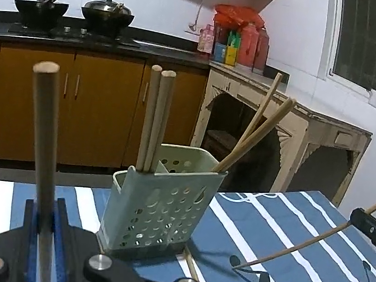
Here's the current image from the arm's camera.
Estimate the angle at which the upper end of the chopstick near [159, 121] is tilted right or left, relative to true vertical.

3° left

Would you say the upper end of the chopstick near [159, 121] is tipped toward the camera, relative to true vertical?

Yes

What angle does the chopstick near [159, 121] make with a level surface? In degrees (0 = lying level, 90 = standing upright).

63°

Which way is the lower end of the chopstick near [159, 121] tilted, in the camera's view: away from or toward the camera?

Away

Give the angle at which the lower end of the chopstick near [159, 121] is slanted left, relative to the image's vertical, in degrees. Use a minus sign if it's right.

12

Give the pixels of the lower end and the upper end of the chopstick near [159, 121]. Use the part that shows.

[147, 172] and [168, 70]

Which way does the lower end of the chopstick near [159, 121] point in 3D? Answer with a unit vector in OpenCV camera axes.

[-0.24, 0.66, 0.72]

